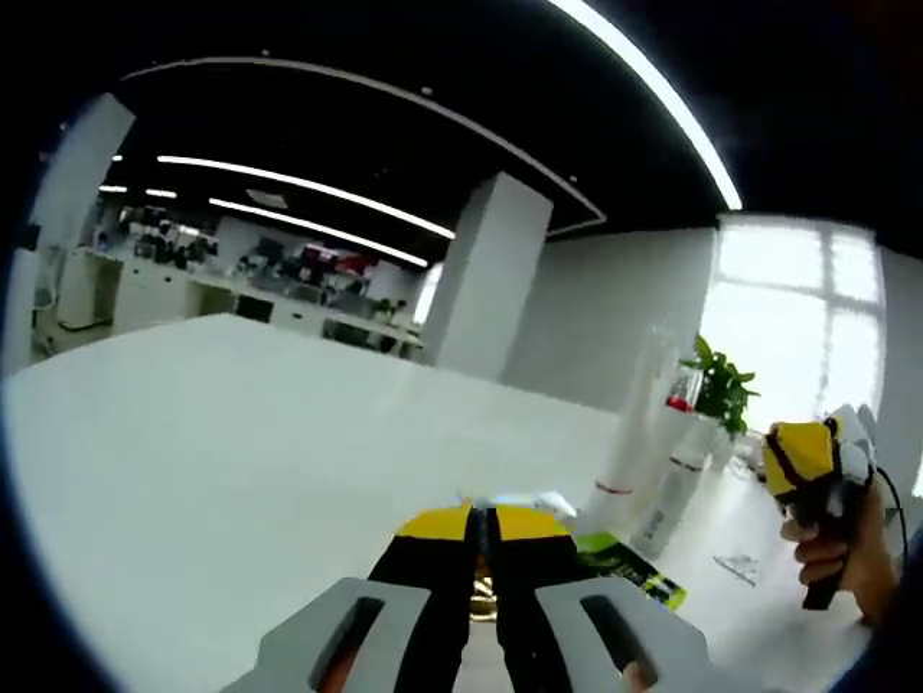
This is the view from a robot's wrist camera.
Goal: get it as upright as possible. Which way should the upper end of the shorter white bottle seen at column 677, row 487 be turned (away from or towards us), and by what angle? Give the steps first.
Ends: upper column 706, row 416; lower column 640, row 553
Axis, lower to upper (right, down, forward): [0.36, -0.93, 0.01]
Up: [0.30, -0.95, -0.03]
Result: Turn it towards us by 4 degrees
